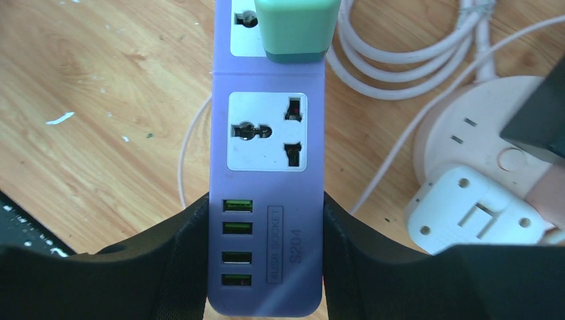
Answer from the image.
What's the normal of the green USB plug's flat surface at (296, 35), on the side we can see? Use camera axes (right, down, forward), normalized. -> [-0.01, 0.99, -0.17]
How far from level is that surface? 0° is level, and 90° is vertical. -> 70 degrees
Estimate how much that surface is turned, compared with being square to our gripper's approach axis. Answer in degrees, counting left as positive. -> 0
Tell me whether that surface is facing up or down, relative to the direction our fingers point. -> down
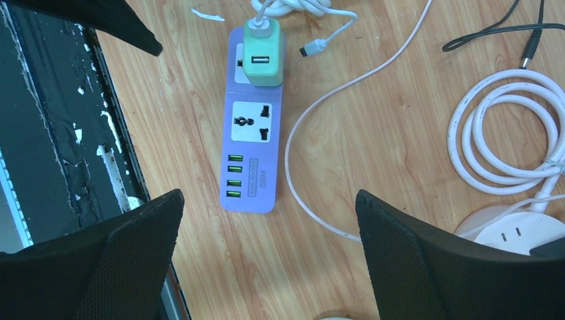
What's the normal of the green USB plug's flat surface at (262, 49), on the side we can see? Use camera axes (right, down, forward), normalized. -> [-0.05, 0.08, -1.00]
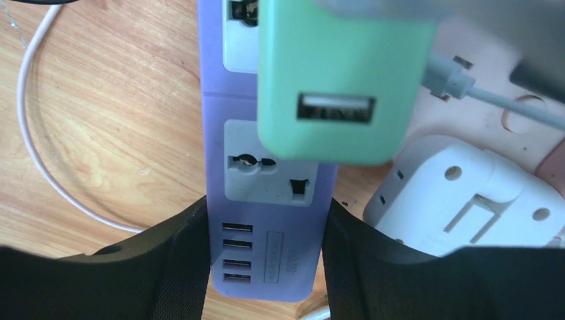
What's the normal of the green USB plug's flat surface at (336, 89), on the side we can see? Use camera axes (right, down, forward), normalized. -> [-0.07, 0.44, -0.90]
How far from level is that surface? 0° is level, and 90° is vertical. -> 2 degrees
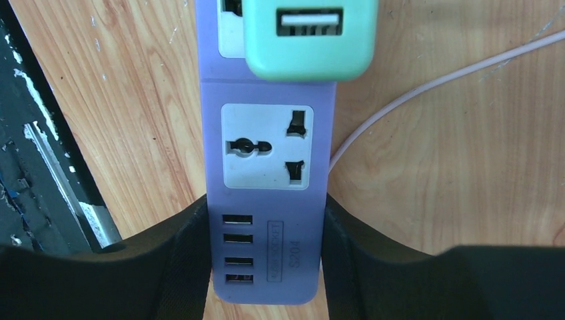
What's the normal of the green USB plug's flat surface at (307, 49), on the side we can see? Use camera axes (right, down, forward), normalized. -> [-0.07, 0.34, -0.94]
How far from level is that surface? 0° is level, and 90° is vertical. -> 8 degrees
